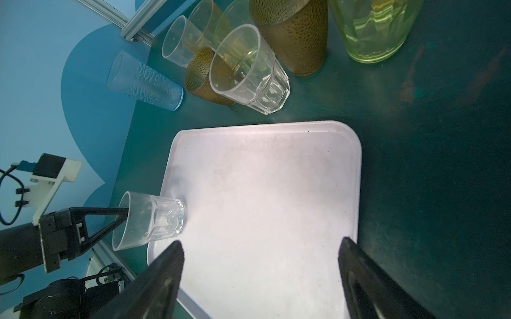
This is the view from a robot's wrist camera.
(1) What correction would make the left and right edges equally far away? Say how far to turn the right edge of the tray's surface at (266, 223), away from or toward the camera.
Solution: turn it away from the camera by 34 degrees
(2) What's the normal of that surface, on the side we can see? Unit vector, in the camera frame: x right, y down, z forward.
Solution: x=-0.60, y=-0.18, z=-0.78
